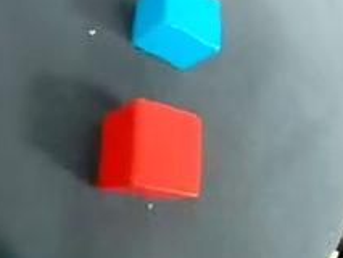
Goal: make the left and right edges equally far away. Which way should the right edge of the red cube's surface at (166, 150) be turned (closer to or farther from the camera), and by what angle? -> Turn it closer to the camera by 36°
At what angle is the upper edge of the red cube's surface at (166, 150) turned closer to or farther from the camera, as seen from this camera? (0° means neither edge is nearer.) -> Farther by 11°
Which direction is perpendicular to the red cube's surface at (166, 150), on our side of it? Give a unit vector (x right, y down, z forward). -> (0.59, -0.22, -0.78)
